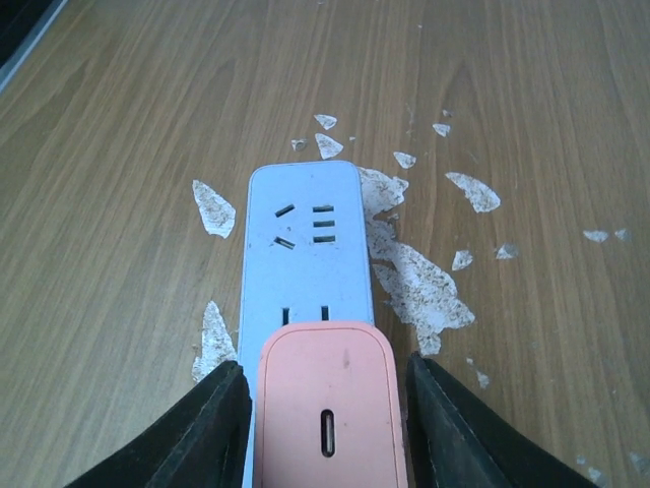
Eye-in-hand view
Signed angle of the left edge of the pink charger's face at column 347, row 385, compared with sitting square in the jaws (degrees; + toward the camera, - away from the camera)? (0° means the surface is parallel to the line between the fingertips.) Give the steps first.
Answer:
Normal (right, down, forward): (-0.08, -0.48, -0.87)
Line between the fingertips: (1.00, -0.01, -0.01)
Result: -4
